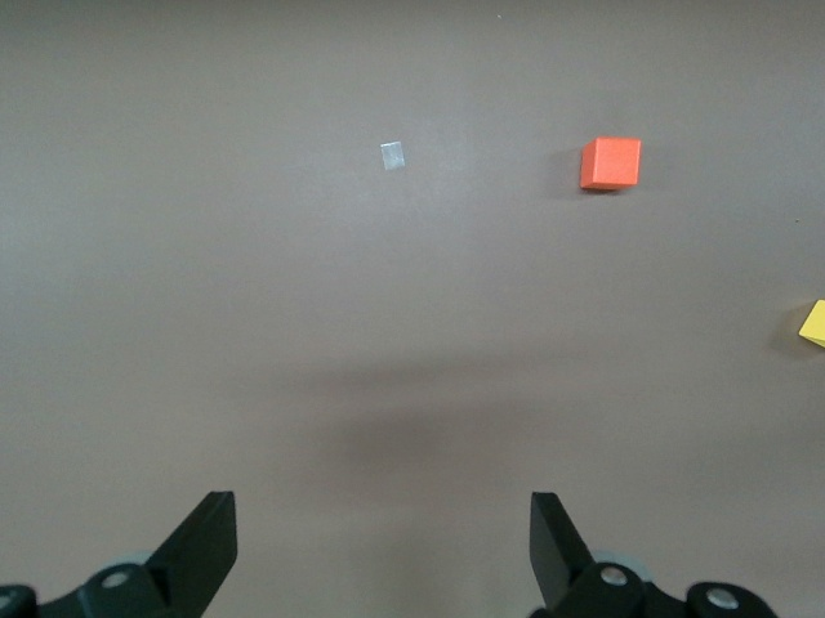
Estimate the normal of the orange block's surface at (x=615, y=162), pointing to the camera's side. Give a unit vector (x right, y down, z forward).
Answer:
x=0.00, y=0.13, z=-0.99
